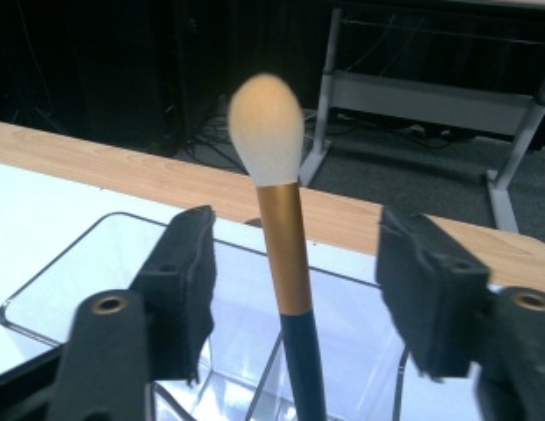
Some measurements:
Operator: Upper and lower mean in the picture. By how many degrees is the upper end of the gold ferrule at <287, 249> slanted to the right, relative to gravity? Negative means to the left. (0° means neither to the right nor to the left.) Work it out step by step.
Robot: Ends: upper <277, 185>; lower <297, 315>
Axis, lower to upper (right, down, forward): x=-0.15, y=-0.98, z=-0.09
Up: x=0.08, y=-0.84, z=-0.54
Result: -18
